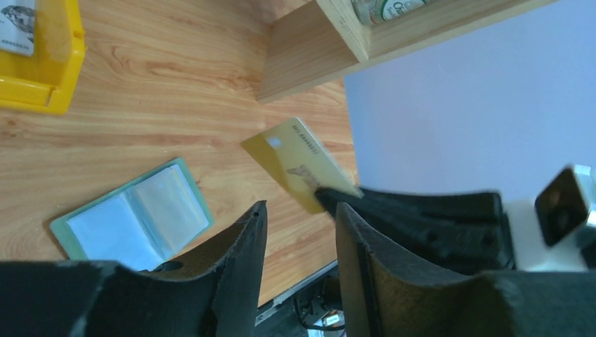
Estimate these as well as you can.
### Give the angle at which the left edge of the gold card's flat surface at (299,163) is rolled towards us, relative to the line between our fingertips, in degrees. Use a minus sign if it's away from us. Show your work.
Normal (right, down, forward): [-0.30, 0.68, -0.67]
Line between the fingertips: [1.00, 0.01, -0.01]
Result: -17

